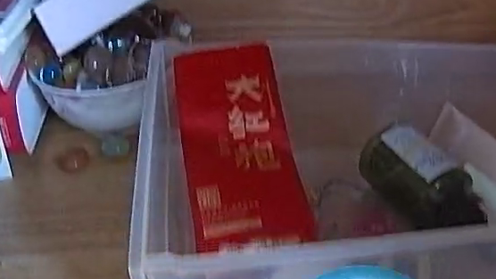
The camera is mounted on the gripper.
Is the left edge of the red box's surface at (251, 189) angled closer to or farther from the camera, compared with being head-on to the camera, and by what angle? Closer by 4 degrees.
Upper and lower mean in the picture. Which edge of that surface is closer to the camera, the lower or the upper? Lower.
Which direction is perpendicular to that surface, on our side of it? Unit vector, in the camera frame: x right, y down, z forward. x=0.05, y=-0.66, z=-0.75
